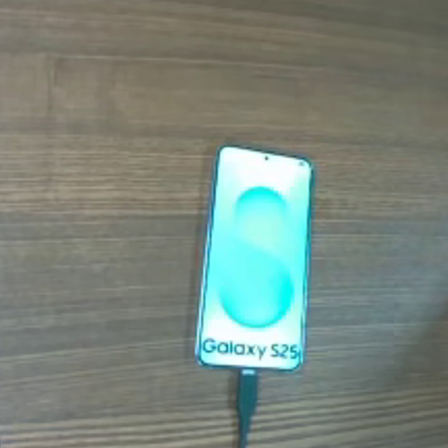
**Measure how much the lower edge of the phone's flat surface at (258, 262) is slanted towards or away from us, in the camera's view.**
towards by 8 deg

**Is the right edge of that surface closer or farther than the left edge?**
farther

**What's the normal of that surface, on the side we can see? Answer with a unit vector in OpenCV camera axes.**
[0.24, -0.18, -0.95]

